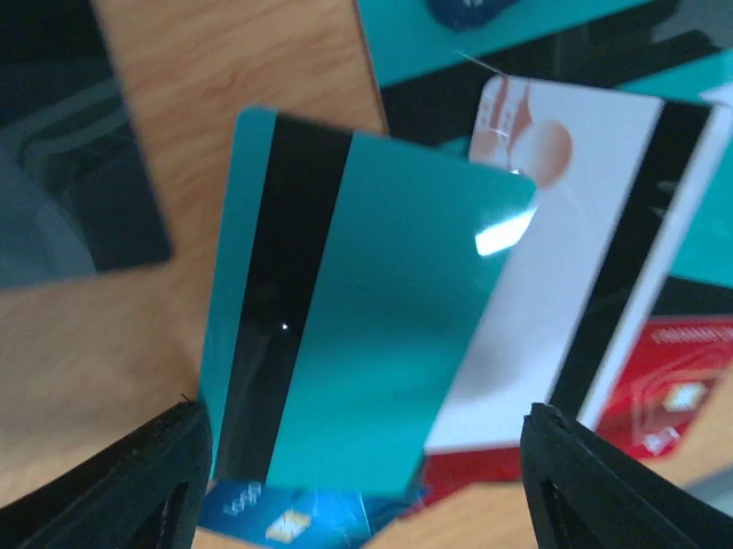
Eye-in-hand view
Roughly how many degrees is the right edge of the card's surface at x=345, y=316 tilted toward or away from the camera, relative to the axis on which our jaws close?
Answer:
9° away
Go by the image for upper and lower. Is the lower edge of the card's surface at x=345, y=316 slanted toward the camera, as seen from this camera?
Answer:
no
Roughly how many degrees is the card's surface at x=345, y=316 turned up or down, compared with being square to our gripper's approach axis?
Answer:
2° down
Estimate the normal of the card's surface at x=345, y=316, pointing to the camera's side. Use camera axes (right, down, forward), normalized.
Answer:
(0.15, 0.47, -0.87)
